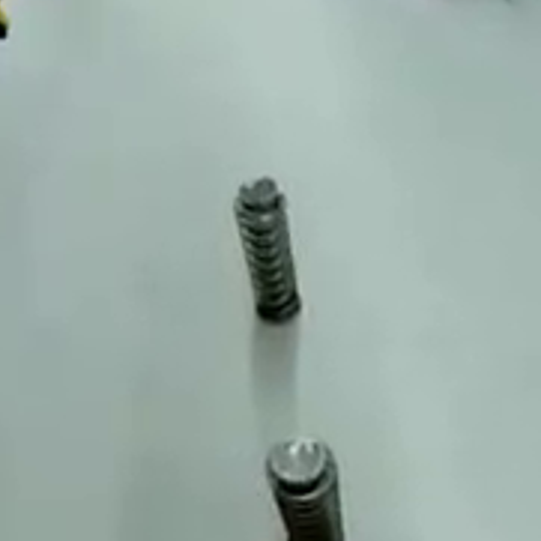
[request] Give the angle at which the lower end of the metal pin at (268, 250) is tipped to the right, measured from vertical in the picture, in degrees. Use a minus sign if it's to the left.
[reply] 11
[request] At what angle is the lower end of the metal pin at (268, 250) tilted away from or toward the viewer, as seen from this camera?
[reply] 46 degrees away from the viewer
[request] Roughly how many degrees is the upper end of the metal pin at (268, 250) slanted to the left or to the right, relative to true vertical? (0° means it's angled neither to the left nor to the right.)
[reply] 1 degree to the left
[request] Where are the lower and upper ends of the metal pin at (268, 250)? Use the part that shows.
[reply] (281, 321) and (255, 178)
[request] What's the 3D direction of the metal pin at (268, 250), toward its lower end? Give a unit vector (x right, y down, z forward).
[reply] (0.13, 0.67, 0.73)
